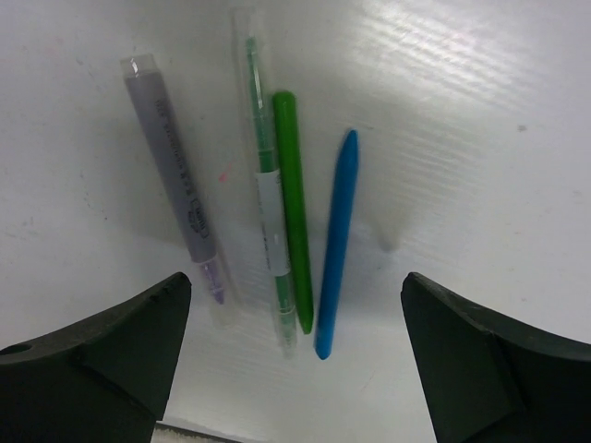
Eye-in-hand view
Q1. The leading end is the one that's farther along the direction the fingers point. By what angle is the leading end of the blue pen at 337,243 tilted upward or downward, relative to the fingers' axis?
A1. 71 degrees up

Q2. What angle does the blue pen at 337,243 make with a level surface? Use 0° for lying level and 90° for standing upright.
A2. 0 degrees

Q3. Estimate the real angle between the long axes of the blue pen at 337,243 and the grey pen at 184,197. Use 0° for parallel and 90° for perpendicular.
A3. 14 degrees

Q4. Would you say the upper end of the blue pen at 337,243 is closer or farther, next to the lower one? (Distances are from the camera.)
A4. Closer

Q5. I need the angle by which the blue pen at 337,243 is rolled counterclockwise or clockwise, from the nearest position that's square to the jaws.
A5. 4 degrees CW

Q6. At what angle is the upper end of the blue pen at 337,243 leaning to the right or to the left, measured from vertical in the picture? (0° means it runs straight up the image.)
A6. 7 degrees right

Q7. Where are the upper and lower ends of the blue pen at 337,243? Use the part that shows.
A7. 351,130 and 322,359

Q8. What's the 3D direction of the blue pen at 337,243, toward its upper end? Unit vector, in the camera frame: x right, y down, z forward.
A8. [0.05, -0.87, -0.49]

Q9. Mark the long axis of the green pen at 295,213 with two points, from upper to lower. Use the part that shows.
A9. 283,91 and 307,333

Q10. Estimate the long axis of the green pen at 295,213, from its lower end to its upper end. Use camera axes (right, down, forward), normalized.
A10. [-0.09, -0.87, -0.49]

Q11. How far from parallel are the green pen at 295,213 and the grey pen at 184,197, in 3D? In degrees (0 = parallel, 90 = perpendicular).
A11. 6 degrees

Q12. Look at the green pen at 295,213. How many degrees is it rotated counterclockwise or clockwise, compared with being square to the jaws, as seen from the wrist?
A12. 4 degrees CCW

